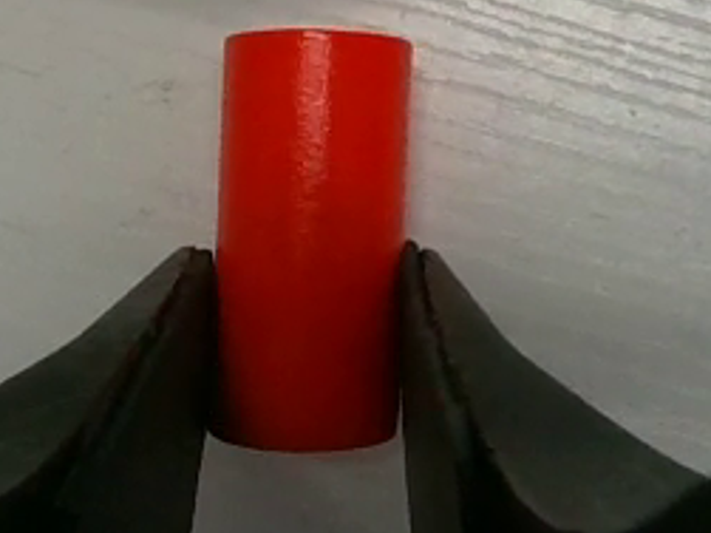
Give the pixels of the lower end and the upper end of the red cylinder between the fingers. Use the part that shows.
(299,450) and (314,29)
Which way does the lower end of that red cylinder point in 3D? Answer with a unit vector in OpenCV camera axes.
(-0.04, 0.99, 0.11)
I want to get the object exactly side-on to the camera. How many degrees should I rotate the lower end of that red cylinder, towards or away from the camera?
Turn it 5° towards the camera
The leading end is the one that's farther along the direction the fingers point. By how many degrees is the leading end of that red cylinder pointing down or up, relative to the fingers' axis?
40° up
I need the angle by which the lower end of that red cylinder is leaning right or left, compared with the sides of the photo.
2° left
